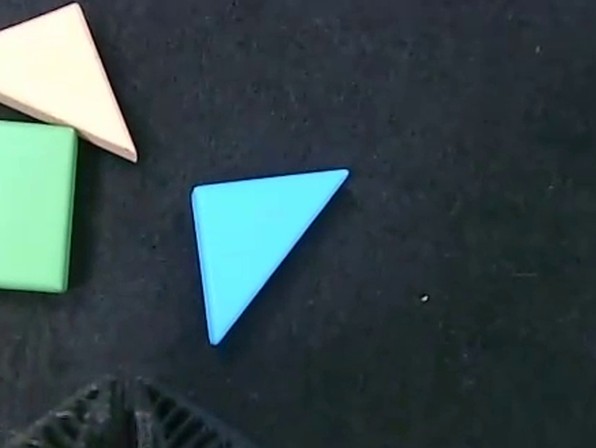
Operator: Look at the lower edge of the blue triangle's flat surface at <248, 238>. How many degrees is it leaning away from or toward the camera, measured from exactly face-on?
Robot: 6° toward
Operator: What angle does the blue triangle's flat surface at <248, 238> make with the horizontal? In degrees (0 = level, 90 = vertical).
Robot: 3°
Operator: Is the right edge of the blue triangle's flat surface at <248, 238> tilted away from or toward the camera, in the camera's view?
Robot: Away
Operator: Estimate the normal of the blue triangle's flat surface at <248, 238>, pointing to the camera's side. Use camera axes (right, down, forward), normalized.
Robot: (0.28, -0.12, -0.95)
